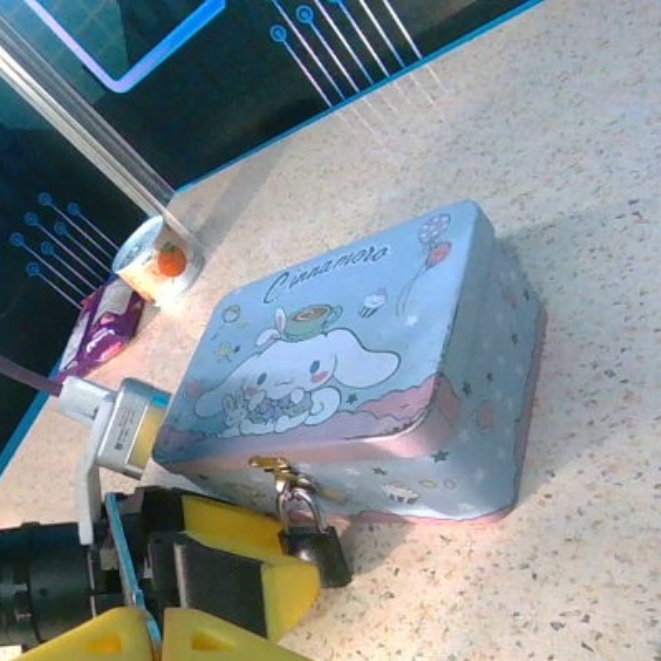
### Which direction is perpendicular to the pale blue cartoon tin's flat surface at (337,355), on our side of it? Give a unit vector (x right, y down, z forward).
(-0.58, -0.60, -0.55)

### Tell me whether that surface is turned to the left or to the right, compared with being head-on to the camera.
Left.

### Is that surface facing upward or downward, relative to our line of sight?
Up.

